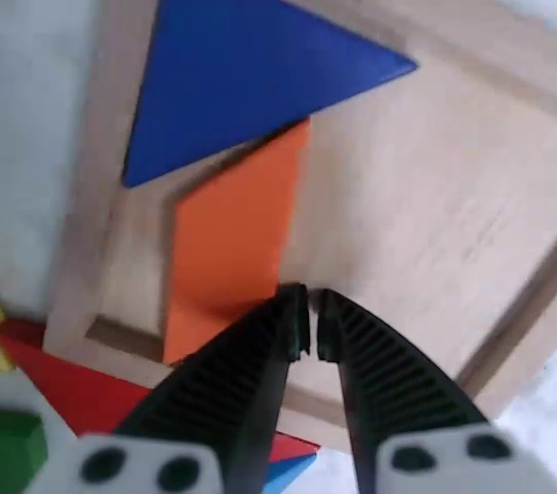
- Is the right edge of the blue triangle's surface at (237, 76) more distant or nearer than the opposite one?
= Nearer
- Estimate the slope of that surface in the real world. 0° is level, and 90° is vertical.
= 1°
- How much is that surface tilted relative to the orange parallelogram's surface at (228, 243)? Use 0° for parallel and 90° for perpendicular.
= 1°
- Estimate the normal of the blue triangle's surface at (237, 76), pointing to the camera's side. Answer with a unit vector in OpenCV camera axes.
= [-0.13, 0.46, -0.88]
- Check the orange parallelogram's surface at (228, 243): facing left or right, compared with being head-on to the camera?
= Left
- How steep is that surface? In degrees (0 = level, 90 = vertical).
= 2°
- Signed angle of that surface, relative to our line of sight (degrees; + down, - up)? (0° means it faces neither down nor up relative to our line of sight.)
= 29
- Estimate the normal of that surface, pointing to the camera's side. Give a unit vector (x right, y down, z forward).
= [-0.13, 0.47, -0.87]
